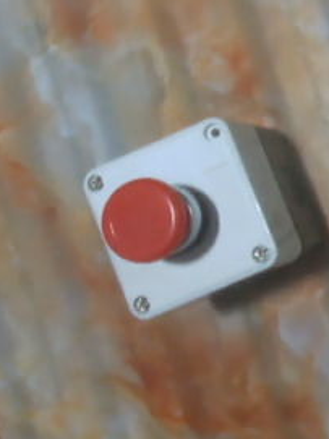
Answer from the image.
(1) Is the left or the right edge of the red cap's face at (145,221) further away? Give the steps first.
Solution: Normal (right, down, forward): (-0.47, 0.04, -0.88)
Result: left
